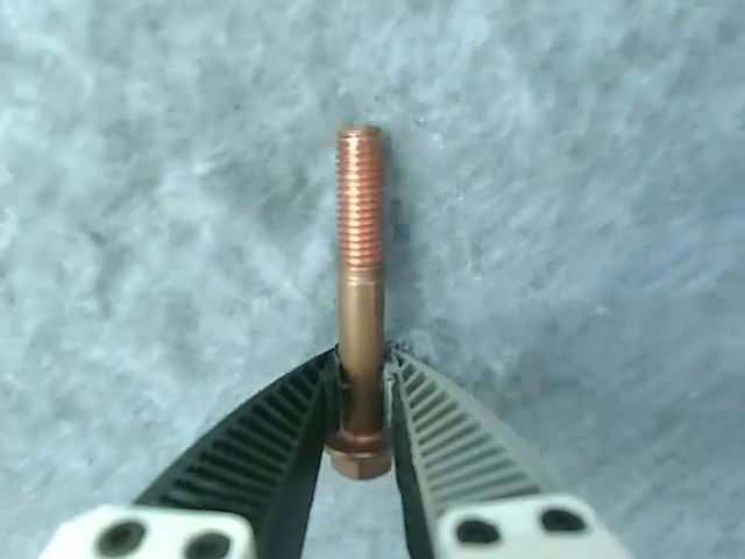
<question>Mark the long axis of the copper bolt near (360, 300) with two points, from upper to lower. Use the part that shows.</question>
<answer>(355, 126) and (365, 479)</answer>
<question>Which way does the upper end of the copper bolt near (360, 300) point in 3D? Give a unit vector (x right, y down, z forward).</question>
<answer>(-0.02, -0.96, -0.29)</answer>
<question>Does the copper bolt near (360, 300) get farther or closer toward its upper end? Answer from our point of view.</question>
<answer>closer</answer>
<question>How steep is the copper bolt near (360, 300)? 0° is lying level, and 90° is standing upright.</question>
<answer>11 degrees</answer>
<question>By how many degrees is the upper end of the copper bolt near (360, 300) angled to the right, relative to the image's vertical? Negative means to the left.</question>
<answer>-2</answer>
